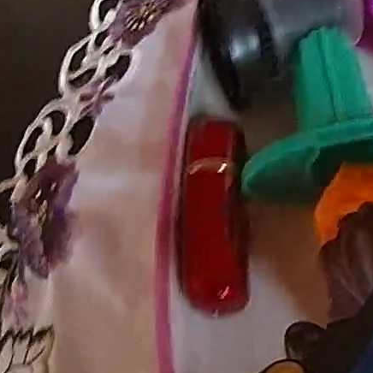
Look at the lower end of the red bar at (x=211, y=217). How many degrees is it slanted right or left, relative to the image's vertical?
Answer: right by 2 degrees
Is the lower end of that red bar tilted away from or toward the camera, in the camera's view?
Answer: toward
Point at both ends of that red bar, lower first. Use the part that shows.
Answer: (x=219, y=315) and (x=210, y=118)
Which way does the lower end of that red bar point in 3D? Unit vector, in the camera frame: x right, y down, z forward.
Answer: x=-0.02, y=0.88, z=-0.47
